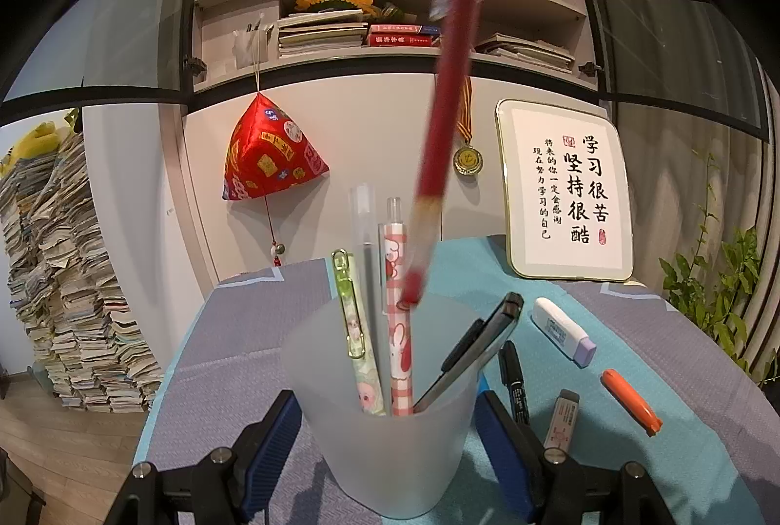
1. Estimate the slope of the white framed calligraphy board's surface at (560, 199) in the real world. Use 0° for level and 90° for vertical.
65 degrees
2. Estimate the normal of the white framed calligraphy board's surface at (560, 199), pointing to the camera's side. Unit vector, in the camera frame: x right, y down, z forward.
(-0.12, -0.02, -0.99)
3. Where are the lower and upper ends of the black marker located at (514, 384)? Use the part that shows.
(523, 426) and (503, 341)
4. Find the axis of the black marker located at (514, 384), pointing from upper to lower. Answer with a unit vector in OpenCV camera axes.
(-0.11, 0.43, -0.90)
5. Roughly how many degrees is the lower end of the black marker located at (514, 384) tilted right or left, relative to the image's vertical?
13 degrees right
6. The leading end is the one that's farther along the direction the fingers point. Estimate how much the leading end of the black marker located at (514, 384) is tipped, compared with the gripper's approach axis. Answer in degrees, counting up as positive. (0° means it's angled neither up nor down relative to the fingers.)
21
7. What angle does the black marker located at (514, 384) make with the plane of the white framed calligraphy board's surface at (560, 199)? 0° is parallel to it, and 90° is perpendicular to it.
63 degrees
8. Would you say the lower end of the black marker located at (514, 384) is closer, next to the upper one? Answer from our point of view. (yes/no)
yes
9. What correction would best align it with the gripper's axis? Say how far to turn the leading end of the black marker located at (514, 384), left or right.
turn it 7 degrees left
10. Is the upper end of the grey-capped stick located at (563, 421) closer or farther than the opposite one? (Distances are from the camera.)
farther
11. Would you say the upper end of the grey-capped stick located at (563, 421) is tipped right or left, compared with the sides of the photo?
right
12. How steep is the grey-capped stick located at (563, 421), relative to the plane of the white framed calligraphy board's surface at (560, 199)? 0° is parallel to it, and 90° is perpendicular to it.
52 degrees
